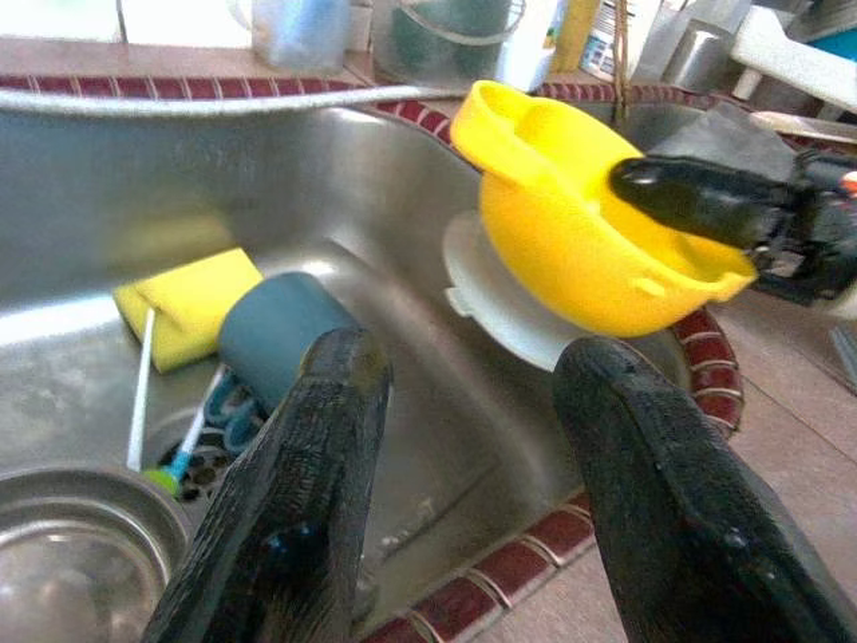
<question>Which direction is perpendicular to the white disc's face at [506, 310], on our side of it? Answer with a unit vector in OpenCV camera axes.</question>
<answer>x=0.09, y=-0.11, z=-0.99</answer>
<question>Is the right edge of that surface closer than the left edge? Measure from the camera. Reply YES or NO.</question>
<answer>NO</answer>
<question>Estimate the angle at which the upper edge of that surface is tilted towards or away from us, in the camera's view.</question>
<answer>8 degrees away</answer>
